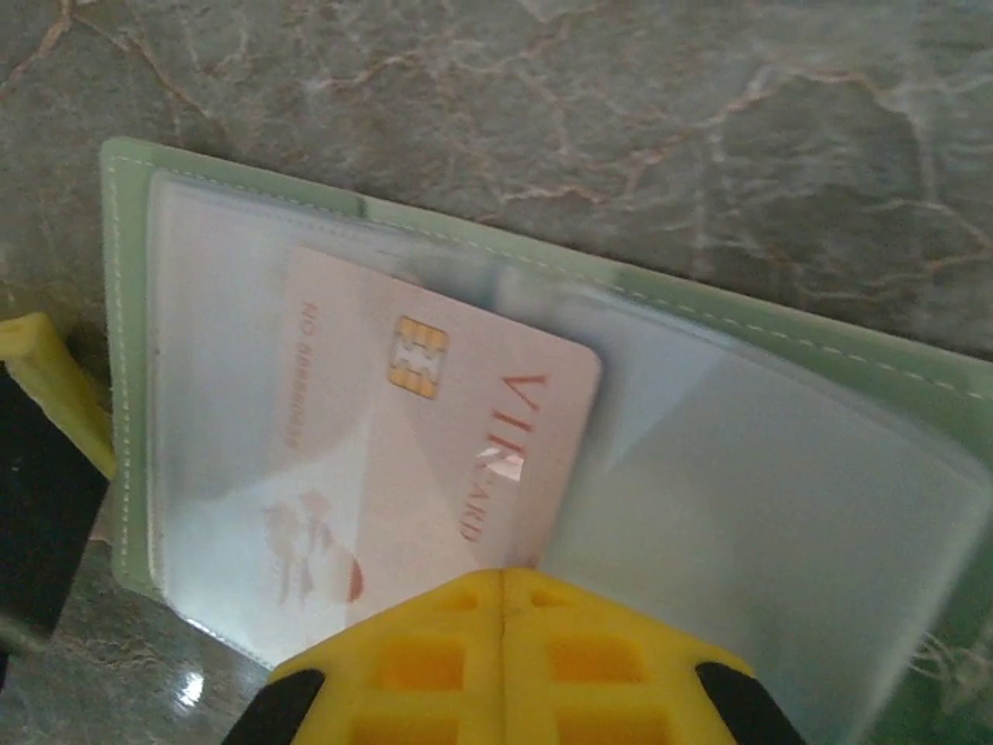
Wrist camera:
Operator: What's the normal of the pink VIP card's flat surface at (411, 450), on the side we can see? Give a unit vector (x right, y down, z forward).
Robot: [-0.40, 0.23, -0.89]
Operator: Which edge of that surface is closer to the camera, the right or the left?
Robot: the right edge
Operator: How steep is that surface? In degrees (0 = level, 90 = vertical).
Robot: 2 degrees
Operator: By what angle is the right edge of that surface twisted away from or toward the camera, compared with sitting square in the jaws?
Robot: toward the camera by 23 degrees
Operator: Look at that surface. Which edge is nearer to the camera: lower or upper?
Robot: the upper edge
